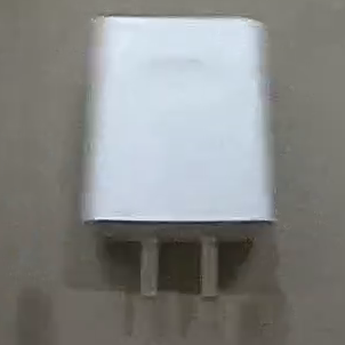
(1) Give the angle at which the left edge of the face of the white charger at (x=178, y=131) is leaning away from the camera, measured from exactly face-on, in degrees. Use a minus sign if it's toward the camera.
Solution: -4
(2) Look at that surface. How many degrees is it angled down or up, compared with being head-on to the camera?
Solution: Up by 20°
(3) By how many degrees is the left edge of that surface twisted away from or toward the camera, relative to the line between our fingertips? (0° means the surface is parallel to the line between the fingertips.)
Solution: Toward the camera by 2°
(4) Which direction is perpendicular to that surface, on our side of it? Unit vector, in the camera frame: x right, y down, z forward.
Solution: x=0.06, y=-0.28, z=-0.96
